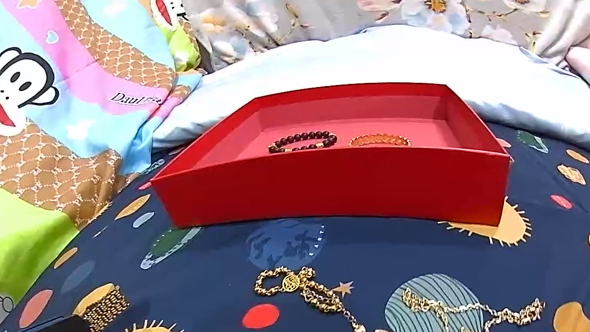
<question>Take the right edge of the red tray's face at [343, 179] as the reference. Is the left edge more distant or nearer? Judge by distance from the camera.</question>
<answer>more distant</answer>
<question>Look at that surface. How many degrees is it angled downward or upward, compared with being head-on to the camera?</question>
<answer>29° down</answer>
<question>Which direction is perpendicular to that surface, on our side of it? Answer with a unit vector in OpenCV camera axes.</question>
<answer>[-0.23, 0.45, -0.86]</answer>
